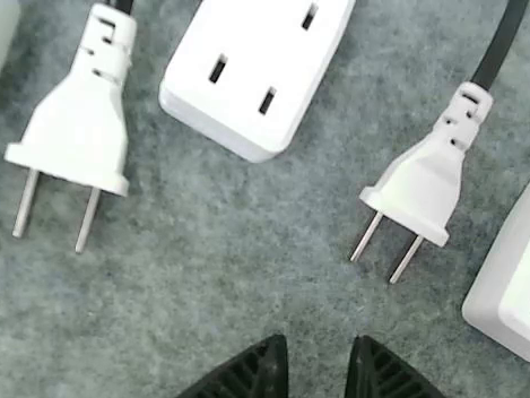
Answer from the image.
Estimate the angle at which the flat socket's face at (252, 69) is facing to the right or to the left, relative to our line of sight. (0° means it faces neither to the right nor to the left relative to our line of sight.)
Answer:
6° right
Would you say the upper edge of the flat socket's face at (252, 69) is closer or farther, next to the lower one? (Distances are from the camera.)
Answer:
farther
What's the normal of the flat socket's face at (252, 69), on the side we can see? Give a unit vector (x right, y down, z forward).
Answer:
(0.11, -0.16, -0.98)
